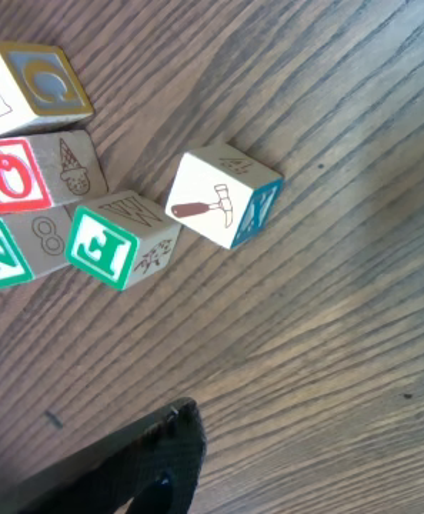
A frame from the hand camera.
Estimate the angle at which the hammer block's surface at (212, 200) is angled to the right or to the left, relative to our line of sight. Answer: to the left by 30 deg
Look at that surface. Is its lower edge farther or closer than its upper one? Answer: farther
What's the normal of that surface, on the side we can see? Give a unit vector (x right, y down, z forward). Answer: [-0.49, 0.34, -0.81]
